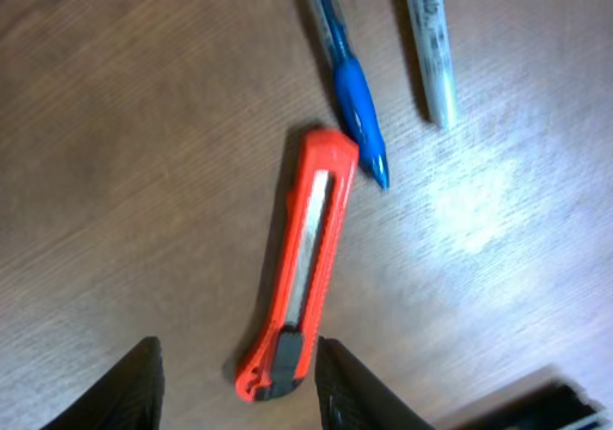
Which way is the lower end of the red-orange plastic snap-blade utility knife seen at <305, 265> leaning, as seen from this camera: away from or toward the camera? away
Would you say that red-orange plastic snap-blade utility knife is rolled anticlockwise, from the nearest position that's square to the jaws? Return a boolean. false
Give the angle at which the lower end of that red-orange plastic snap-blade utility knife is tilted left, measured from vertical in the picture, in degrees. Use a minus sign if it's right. 14
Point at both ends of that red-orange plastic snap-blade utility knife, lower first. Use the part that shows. <268, 408> and <339, 130>
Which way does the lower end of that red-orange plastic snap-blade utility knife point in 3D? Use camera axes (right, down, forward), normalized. x=-0.22, y=0.92, z=0.34
